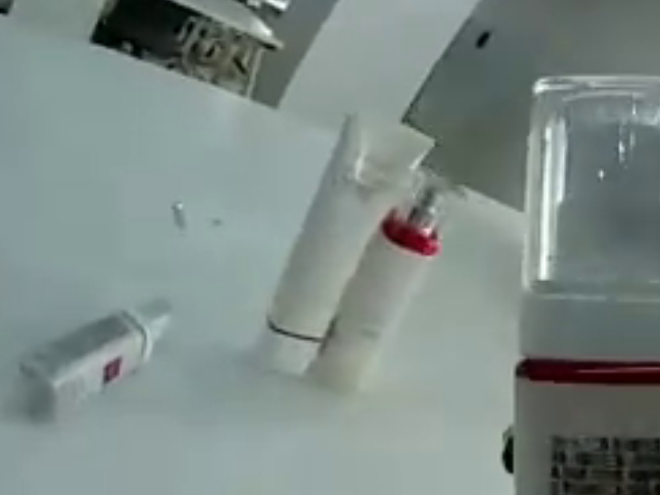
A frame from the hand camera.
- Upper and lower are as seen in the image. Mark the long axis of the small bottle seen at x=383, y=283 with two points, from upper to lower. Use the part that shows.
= x=440, y=180 and x=332, y=389
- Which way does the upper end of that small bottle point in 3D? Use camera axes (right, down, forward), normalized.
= [0.43, -0.86, -0.29]
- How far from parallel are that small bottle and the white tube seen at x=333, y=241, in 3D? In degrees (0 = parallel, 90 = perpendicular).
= 2 deg
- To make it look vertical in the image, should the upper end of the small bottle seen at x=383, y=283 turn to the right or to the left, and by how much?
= turn it to the left by 28 deg
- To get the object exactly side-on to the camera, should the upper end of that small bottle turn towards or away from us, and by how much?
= turn it away from us by 18 deg
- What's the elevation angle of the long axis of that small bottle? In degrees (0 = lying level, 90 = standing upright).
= 87 deg
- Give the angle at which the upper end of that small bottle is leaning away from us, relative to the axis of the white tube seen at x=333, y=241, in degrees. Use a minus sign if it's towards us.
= 2
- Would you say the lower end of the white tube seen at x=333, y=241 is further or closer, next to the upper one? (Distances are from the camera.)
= further
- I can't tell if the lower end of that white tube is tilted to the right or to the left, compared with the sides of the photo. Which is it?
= to the left
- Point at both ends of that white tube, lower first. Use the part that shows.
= x=277, y=366 and x=398, y=120
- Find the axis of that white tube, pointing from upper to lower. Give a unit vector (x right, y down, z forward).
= [-0.42, 0.85, 0.32]
